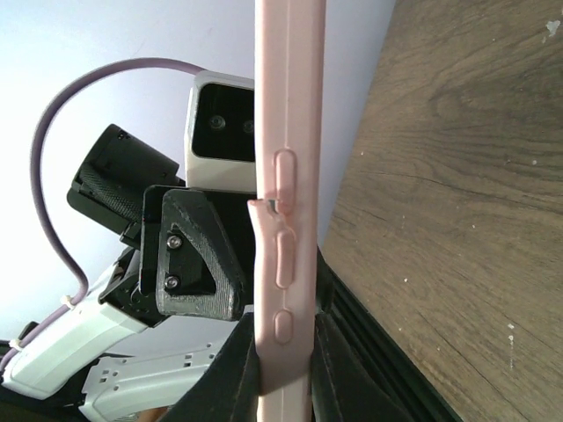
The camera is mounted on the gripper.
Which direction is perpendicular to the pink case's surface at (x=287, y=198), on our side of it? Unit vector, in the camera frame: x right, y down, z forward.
x=0.12, y=0.16, z=-0.98
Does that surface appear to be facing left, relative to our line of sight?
no
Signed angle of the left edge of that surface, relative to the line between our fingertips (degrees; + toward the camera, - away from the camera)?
8
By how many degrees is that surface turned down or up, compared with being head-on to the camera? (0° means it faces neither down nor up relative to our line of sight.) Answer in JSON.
{"direction": "down", "degrees": 7}
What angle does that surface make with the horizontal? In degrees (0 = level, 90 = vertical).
86 degrees
